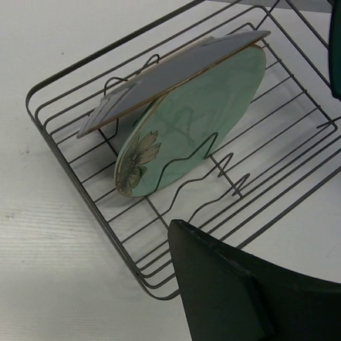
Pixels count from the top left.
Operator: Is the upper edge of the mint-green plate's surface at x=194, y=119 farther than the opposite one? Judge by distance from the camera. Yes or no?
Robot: no
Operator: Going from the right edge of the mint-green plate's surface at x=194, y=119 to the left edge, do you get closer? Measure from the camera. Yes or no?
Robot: yes
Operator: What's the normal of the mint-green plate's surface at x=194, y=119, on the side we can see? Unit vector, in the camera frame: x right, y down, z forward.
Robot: [0.58, 0.69, -0.43]
